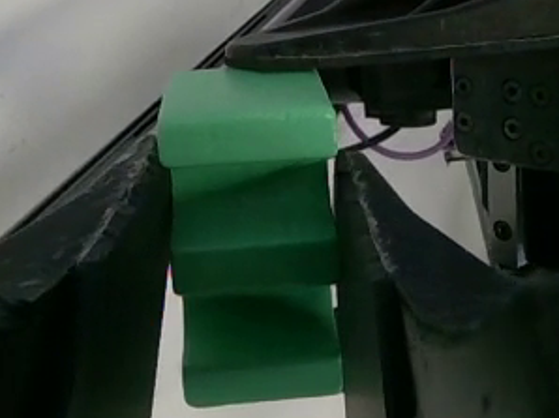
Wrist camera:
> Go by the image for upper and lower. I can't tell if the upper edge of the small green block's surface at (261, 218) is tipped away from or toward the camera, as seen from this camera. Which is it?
away
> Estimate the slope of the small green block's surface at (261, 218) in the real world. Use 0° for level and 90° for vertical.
60 deg
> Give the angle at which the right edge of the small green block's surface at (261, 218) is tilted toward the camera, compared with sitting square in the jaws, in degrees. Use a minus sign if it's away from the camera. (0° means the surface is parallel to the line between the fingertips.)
-1
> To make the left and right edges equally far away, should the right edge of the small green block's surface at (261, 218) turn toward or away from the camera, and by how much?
0 deg
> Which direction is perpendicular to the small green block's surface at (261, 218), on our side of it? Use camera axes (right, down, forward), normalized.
[0.02, -0.34, -0.94]
